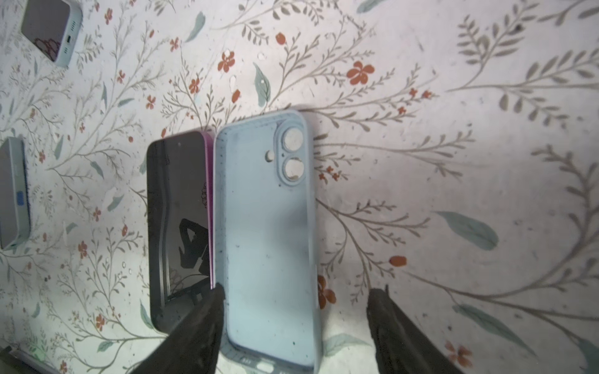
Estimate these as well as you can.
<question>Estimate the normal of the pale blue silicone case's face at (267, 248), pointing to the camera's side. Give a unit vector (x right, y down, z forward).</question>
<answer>[-0.39, -0.04, -0.92]</answer>
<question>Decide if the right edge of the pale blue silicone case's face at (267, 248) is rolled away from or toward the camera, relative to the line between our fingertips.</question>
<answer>Toward.</answer>
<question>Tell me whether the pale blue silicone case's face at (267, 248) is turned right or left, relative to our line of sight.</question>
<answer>Left.</answer>
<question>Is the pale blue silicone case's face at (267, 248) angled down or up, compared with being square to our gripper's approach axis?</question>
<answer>Up.</answer>
